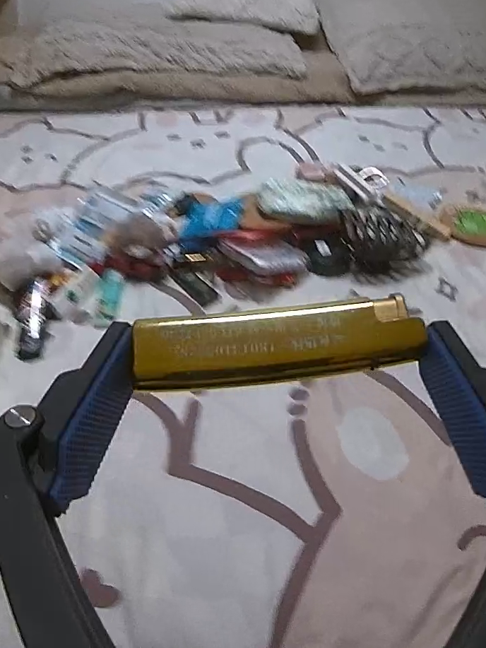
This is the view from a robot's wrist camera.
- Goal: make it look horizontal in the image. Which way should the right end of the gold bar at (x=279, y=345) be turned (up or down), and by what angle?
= turn it down by 7 degrees
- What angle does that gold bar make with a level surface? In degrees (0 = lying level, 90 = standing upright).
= 7 degrees
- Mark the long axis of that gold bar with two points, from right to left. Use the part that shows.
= (x=425, y=324) and (x=132, y=357)
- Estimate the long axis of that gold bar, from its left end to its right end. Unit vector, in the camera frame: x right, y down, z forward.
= x=0.99, y=-0.10, z=-0.08
